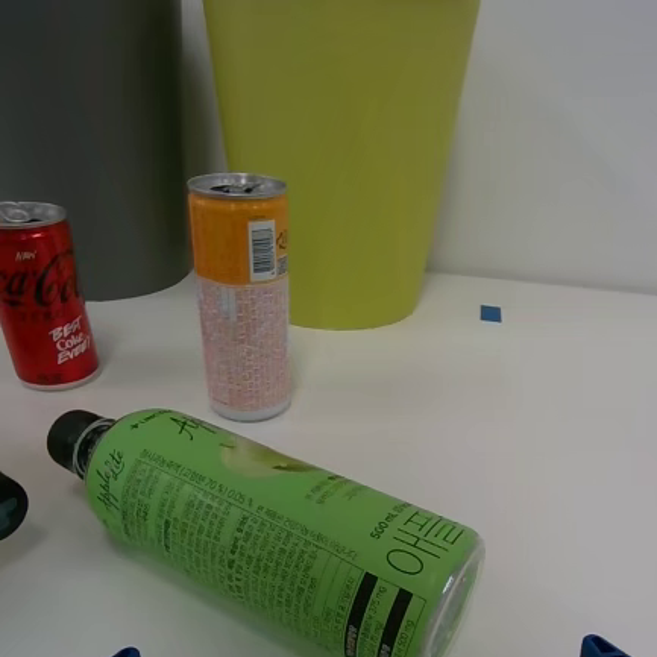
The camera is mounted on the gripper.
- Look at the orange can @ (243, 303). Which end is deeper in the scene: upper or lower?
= The lower end.
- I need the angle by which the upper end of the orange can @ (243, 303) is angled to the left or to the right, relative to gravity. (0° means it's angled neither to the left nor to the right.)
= To the left by 2°.
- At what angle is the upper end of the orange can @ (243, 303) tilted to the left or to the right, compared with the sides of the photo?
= To the left by 5°.
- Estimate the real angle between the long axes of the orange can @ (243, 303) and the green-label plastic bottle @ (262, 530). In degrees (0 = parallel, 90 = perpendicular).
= 89°.
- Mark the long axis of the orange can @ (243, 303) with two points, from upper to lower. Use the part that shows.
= (231, 173) and (255, 420)
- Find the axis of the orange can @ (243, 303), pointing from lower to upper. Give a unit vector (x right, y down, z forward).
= x=0.00, y=-0.91, z=-0.42
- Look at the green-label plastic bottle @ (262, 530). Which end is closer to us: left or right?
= The right end.
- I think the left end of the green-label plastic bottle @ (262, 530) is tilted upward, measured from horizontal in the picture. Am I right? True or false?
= True.
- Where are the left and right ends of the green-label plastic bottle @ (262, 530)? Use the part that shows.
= (52, 427) and (457, 624)
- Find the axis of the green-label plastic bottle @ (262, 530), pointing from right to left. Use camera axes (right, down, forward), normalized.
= x=-0.84, y=-0.25, z=0.49
